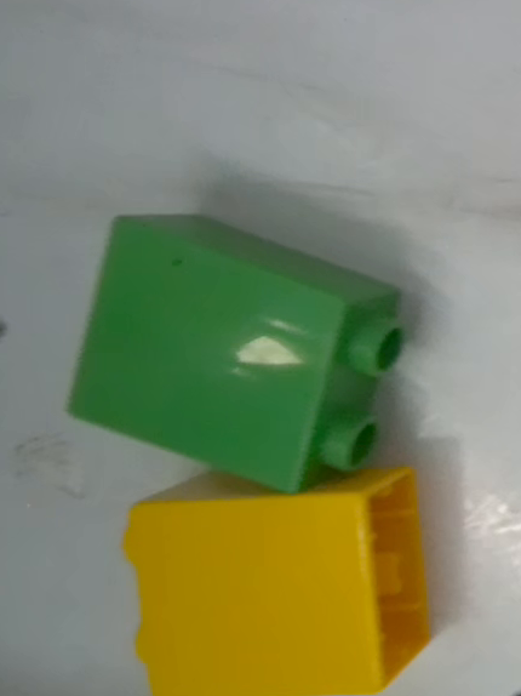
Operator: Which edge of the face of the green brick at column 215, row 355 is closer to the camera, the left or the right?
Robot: Right
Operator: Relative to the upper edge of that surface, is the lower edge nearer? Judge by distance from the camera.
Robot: Nope
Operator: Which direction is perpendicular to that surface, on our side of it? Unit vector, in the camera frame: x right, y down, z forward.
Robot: [-0.59, 0.14, -0.80]
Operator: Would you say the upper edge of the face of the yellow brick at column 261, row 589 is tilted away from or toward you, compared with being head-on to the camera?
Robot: Toward
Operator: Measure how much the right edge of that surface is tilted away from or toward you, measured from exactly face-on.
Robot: 36° toward
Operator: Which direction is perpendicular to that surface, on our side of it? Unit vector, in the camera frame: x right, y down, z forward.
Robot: [-0.57, 0.14, -0.81]
